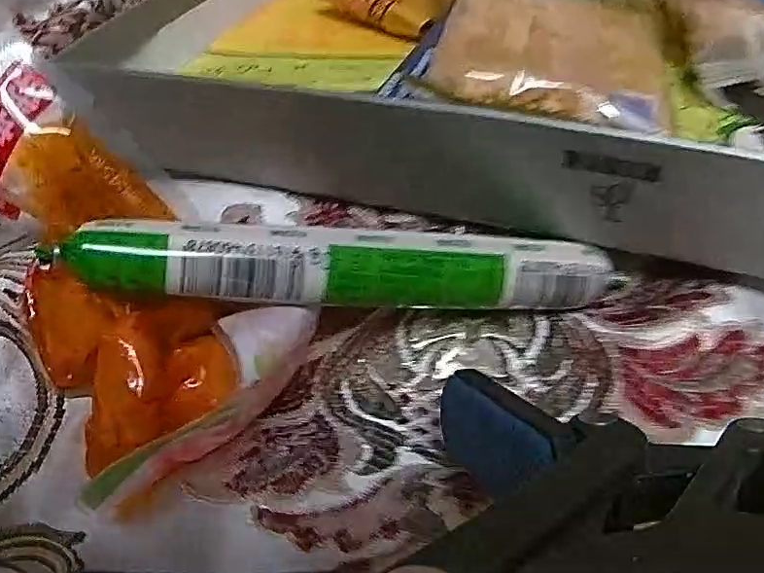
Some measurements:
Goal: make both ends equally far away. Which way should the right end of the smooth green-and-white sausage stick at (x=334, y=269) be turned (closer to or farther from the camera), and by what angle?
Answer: Turn it 13 degrees closer to the camera.
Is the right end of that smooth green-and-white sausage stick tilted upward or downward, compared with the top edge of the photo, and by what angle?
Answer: 3 degrees down.
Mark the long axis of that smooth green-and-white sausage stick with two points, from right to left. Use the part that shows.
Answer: (x=615, y=281) and (x=50, y=251)
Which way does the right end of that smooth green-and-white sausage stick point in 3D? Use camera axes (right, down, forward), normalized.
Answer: (0.96, 0.05, 0.26)
